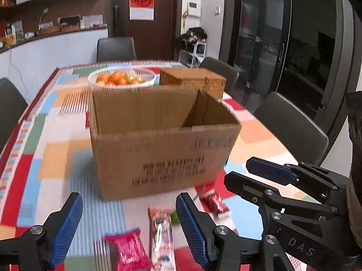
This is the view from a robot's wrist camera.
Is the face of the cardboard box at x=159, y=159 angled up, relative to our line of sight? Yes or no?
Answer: no
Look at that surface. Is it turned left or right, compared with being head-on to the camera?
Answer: right
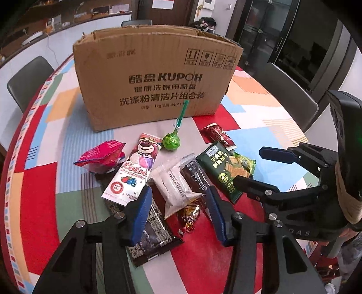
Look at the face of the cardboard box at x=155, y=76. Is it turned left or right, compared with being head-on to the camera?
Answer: right
